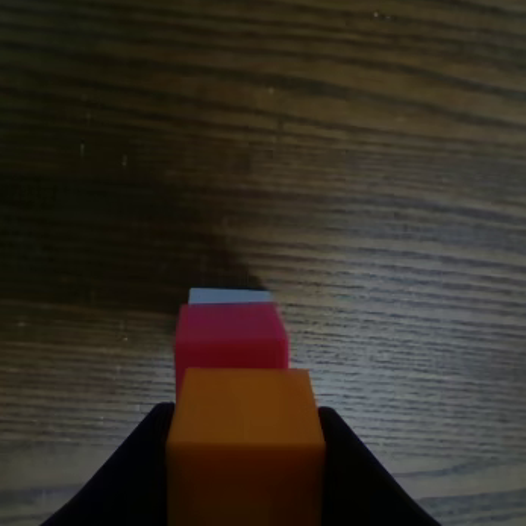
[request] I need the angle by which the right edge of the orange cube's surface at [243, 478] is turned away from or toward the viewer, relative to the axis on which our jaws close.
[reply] 3 deg away from the viewer
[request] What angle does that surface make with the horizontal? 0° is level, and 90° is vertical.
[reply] 5 deg
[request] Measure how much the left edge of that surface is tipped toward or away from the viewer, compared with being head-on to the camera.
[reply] 0 deg
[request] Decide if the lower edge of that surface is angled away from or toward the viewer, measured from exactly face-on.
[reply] away from the viewer
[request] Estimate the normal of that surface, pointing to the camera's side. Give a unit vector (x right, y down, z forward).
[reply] (0.04, 0.15, -0.99)
